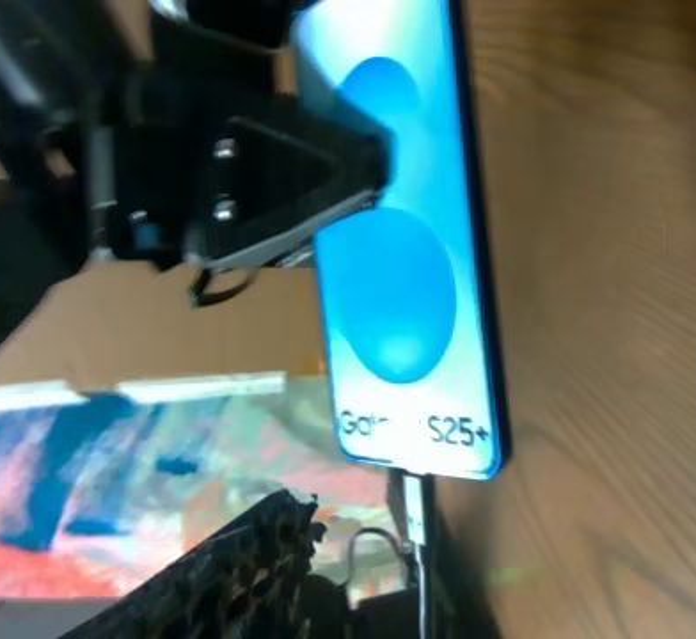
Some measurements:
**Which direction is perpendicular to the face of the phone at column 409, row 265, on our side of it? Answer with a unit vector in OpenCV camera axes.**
(-0.78, 0.12, -0.61)

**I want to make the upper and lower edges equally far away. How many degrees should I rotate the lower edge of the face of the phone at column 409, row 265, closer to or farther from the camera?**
Turn it closer to the camera by 4 degrees

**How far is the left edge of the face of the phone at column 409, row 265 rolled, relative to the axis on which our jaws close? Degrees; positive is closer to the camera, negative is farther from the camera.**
-36

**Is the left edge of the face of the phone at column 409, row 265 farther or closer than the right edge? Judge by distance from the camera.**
Farther

